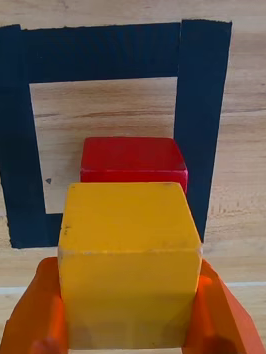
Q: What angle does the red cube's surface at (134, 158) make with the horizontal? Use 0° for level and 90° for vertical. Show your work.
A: Normal (right, down, forward): x=0.01, y=-0.92, z=-0.39
Up: x=0.06, y=0.40, z=-0.92
Result: 90°
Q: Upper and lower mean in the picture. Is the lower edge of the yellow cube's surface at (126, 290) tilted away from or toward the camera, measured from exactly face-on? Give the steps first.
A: Normal (right, down, forward): x=0.06, y=0.41, z=-0.91
Result: Away from the camera
